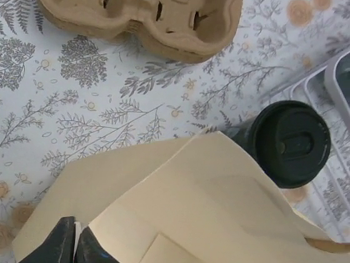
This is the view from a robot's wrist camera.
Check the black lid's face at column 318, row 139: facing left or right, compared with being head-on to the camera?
right
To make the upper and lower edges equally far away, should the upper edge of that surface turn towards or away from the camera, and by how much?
turn it 5° towards the camera
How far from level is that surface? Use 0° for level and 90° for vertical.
2°
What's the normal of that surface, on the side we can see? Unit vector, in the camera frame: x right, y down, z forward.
[0.42, -0.11, -0.90]
